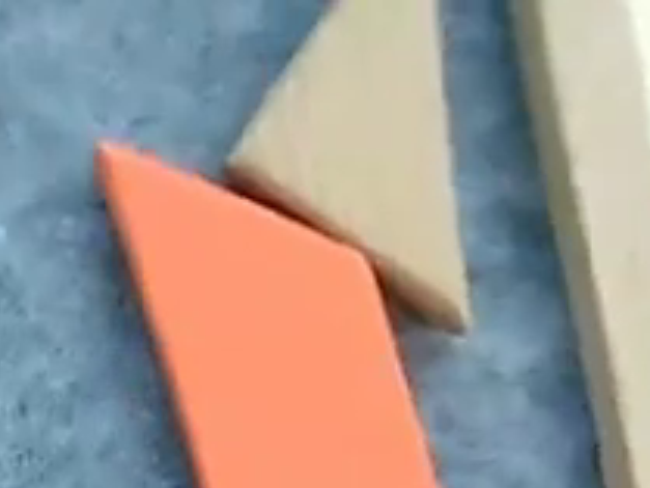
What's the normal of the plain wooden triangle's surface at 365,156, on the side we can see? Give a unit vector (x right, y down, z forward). [0.18, -0.18, -0.97]
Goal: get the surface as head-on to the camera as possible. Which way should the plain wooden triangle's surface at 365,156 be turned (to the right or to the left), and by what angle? Turn it left by 12 degrees
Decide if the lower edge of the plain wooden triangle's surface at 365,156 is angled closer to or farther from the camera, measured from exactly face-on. Closer
